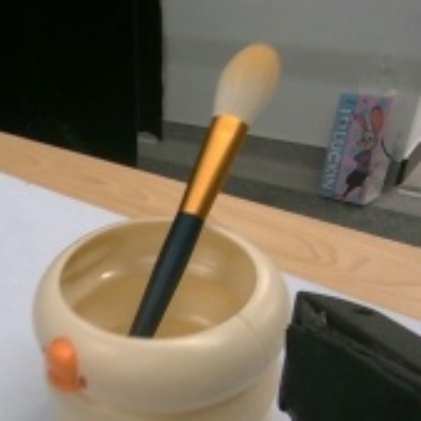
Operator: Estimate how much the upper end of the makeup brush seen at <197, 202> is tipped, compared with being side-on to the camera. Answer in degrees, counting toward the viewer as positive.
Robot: -14
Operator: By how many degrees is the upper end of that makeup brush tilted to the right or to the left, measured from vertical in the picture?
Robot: 23° to the right.
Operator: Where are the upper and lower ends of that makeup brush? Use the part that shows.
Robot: <264, 44> and <139, 338>
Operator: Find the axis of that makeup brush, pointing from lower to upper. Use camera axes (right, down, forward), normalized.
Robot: (0.35, -0.91, 0.23)
